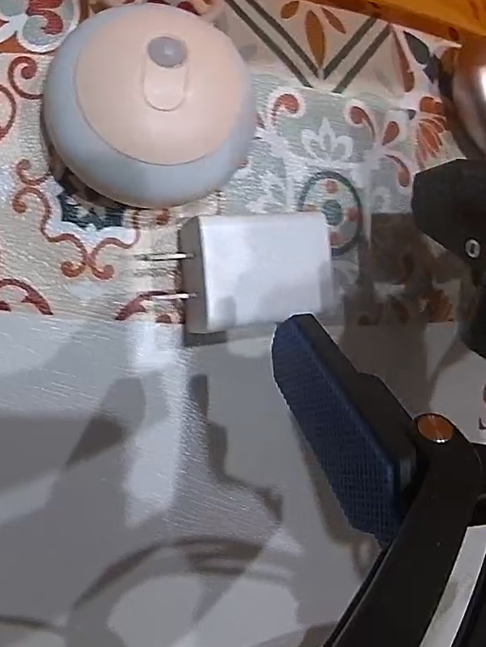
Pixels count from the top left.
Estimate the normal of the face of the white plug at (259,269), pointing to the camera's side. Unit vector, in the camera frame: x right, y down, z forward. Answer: [0.40, 0.04, -0.92]
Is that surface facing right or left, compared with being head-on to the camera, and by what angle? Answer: Right by 25 degrees.
